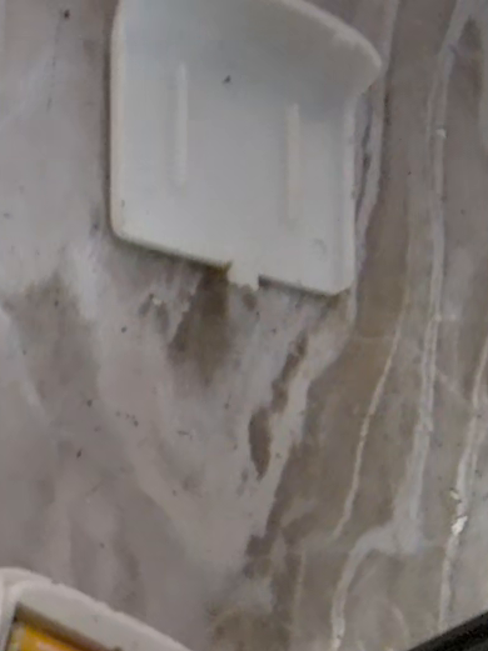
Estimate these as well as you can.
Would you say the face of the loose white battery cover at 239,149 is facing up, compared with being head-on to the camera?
yep
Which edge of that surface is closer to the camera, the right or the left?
left
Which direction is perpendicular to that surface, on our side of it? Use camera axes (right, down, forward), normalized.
x=0.69, y=-0.36, z=-0.62
